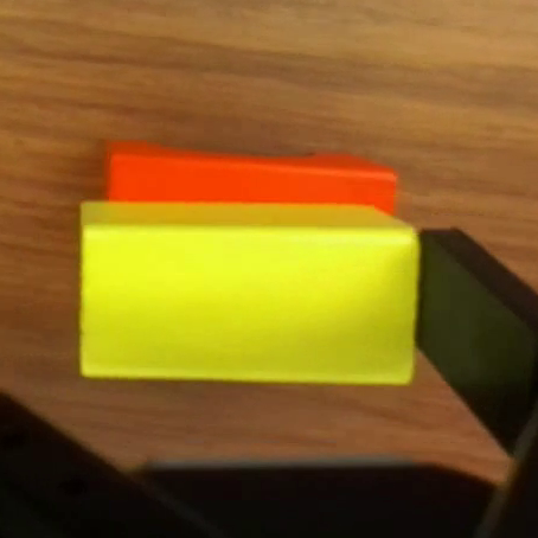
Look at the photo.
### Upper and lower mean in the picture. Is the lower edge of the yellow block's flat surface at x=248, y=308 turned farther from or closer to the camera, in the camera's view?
farther

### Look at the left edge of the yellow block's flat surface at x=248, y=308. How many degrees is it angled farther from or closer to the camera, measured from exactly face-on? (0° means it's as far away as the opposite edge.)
11° closer

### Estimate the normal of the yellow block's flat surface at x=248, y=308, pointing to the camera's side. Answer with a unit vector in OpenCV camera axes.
x=0.22, y=0.16, z=-0.96

